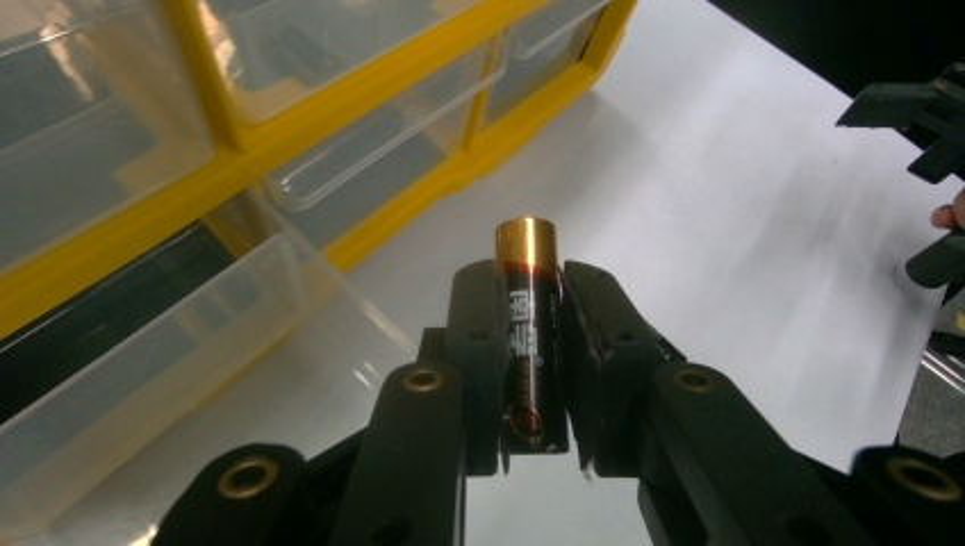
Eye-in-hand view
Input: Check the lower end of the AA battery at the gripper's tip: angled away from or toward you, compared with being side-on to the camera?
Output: Toward me
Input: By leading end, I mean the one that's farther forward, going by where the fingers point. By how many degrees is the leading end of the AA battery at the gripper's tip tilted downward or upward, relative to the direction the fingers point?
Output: Upward by 56 degrees
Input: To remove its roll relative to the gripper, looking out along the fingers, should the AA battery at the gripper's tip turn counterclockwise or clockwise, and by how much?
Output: 0 degrees
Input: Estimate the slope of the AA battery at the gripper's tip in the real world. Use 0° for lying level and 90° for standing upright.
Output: 8 degrees
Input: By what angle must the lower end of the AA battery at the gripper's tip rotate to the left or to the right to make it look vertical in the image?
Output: Turn it to the left by 2 degrees
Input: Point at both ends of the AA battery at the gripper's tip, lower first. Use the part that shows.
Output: (536,454) and (530,219)
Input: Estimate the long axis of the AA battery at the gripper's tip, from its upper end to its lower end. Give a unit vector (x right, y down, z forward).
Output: x=0.00, y=0.96, z=-0.29
